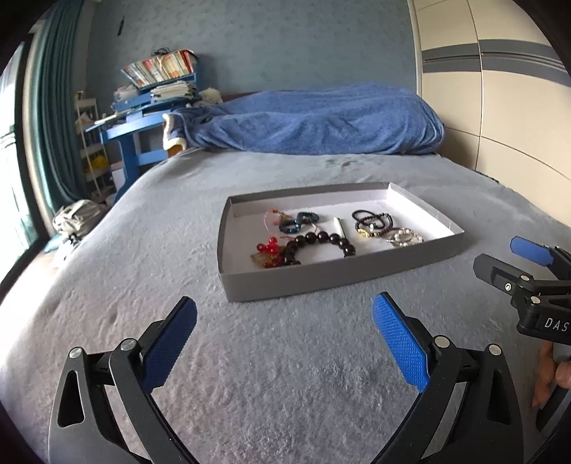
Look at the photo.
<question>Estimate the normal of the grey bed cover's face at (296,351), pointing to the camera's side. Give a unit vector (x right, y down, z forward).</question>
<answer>(-0.03, -0.86, -0.51)</answer>
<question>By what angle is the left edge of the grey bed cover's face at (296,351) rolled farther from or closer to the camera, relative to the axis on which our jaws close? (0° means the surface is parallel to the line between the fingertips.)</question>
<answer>3° farther</answer>
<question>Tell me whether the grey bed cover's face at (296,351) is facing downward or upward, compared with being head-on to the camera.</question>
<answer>Up</answer>
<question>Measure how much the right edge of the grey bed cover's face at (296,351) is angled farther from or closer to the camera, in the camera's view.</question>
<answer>0°</answer>
